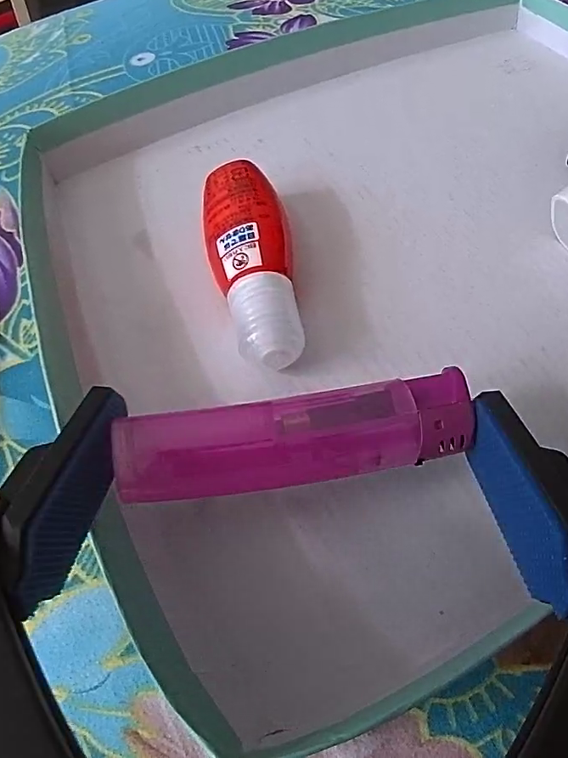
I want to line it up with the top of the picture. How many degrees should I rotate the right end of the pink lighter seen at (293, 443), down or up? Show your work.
Ends: right (471, 403); left (113, 468)
Result: turn it down by 10 deg
